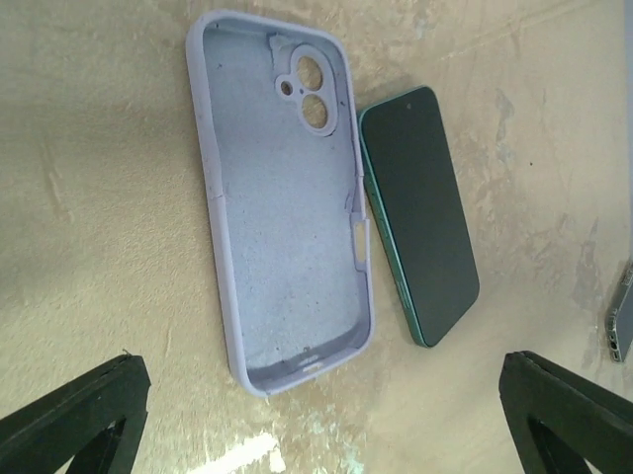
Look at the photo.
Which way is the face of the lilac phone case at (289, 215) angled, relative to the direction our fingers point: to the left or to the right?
right
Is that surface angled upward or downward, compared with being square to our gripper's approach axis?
up
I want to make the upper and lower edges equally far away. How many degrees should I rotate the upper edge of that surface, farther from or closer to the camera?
turn it closer to the camera by 3 degrees
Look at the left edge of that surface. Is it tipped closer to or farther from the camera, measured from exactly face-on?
closer
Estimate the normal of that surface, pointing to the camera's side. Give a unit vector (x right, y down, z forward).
(0.62, 0.00, -0.78)
